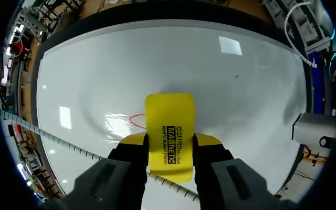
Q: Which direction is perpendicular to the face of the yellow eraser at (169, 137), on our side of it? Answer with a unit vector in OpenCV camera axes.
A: [-0.04, 0.06, -1.00]
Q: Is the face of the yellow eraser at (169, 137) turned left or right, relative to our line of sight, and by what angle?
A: 2 degrees left
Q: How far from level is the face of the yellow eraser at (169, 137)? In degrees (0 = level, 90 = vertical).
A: 2 degrees
